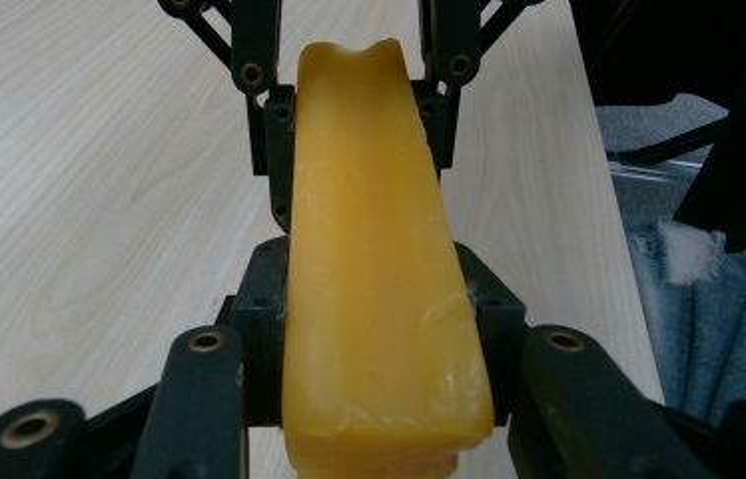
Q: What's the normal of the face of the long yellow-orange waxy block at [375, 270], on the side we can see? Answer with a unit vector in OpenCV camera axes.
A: (0.05, -0.55, -0.83)
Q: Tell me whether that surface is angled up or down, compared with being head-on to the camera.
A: up
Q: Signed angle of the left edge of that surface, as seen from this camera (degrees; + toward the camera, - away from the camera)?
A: 4
